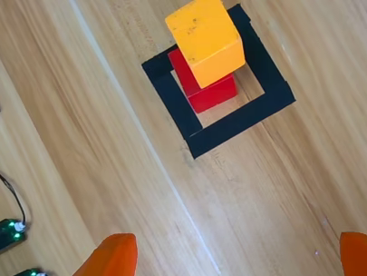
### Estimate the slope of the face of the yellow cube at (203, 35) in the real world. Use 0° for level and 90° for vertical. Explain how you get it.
Normal (right, down, forward): (-0.21, -0.25, -0.94)
Up: (-0.23, -0.24, -0.94)
Result: 1°

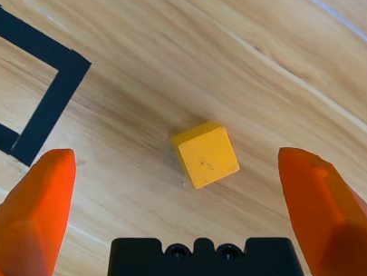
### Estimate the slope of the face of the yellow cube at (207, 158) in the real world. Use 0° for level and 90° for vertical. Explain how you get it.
Normal (right, down, forward): (0.22, 0.11, -0.97)
Up: (0.20, 0.12, -0.97)
Result: 1°

